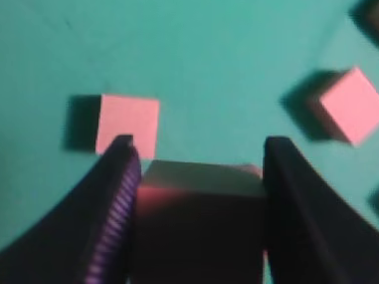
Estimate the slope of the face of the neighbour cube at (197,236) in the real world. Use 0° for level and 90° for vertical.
10°
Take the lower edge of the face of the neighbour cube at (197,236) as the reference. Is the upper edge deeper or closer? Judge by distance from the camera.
closer
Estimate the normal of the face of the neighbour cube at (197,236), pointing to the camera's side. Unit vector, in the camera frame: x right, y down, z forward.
x=-0.01, y=0.17, z=-0.98
